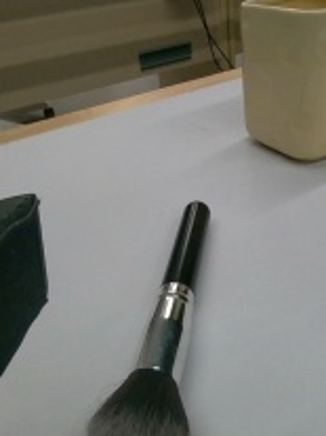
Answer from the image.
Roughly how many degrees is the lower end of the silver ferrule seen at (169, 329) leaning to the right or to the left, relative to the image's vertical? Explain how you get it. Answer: Ends: lower (158, 376); upper (180, 284)
Result: 14° to the left
